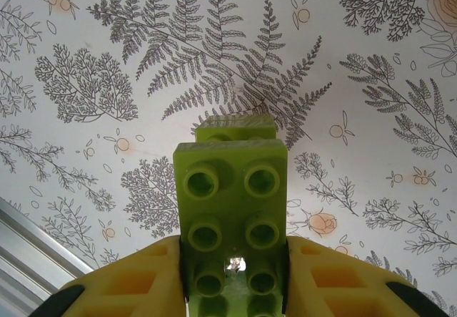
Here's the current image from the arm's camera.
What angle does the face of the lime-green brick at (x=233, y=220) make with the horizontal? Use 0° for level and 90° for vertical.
7°
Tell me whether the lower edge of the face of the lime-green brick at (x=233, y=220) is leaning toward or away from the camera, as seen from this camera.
away from the camera
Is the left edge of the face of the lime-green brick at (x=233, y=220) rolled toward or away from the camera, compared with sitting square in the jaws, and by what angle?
toward the camera by 1°
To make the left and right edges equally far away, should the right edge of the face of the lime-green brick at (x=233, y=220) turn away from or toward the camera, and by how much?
turn it toward the camera by 2°
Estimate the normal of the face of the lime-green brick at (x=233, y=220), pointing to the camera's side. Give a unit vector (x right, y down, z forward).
x=0.01, y=0.26, z=-0.97
